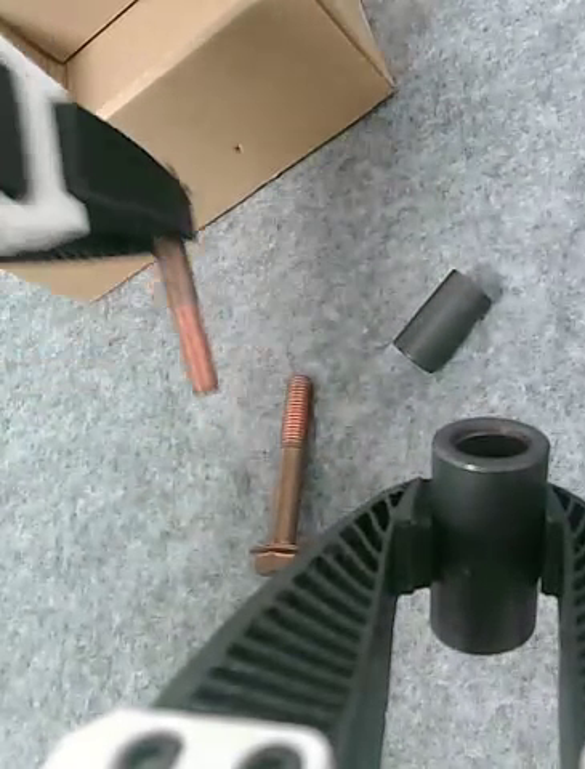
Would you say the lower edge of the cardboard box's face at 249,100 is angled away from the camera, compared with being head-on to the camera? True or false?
True
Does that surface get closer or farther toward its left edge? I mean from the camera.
Closer
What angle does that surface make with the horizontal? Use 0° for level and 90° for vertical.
89°
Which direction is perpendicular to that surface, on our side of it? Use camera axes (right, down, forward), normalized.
x=0.20, y=0.84, z=-0.50
